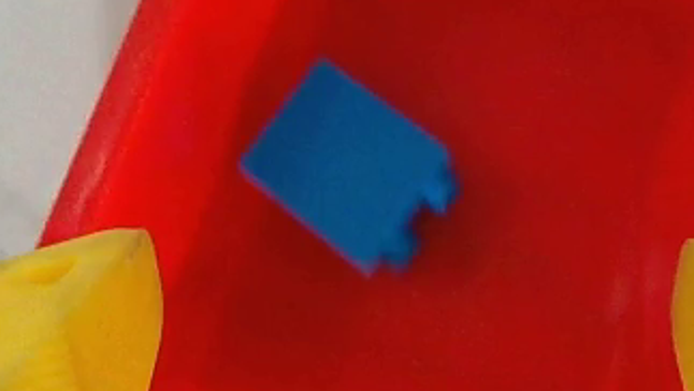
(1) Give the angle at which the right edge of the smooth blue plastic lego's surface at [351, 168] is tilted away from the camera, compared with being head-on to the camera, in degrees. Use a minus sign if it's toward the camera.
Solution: -9
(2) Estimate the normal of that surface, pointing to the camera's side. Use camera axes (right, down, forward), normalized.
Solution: x=-0.15, y=-0.11, z=-0.98
